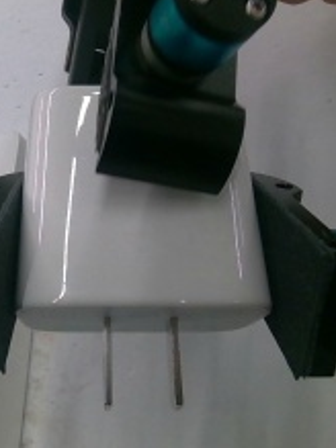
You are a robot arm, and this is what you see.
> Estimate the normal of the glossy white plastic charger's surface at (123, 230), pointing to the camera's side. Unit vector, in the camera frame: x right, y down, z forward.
(0.15, -0.37, -0.92)
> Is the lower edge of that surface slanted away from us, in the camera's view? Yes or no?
no
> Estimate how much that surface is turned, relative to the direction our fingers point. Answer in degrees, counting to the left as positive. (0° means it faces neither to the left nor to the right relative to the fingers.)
0
